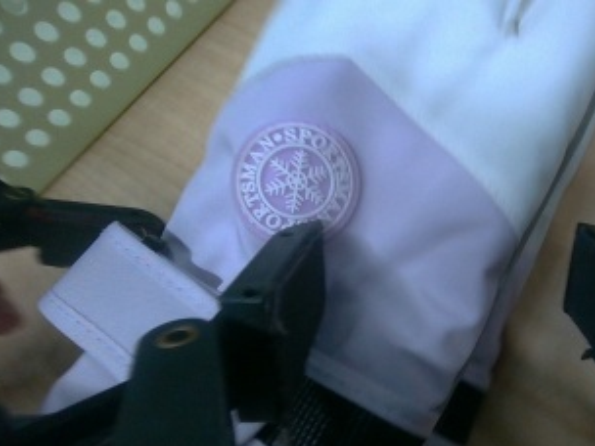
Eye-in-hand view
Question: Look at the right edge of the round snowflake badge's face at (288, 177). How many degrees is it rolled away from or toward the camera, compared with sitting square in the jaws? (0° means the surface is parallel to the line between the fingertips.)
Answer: 1° away.

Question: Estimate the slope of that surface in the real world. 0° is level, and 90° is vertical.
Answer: 31°.

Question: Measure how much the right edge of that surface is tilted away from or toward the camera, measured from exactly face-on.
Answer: 14° toward.

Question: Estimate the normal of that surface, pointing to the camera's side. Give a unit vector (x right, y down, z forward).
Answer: x=-0.23, y=-0.05, z=-0.97

